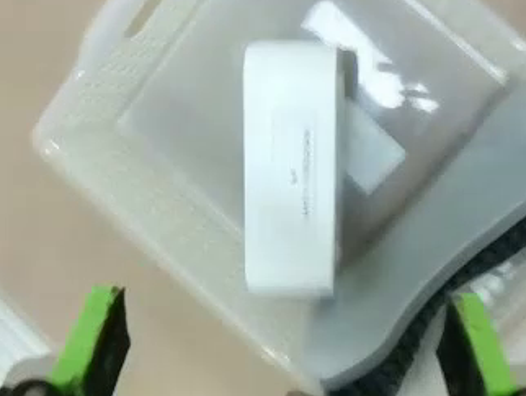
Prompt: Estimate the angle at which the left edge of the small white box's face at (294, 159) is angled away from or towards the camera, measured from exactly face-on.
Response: Away by 5 degrees.

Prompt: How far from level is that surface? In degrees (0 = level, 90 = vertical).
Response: 6 degrees.

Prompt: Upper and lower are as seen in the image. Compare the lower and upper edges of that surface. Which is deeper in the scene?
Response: Lower.

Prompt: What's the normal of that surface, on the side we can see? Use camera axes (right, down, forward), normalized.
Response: (-0.14, 0.23, -0.96)

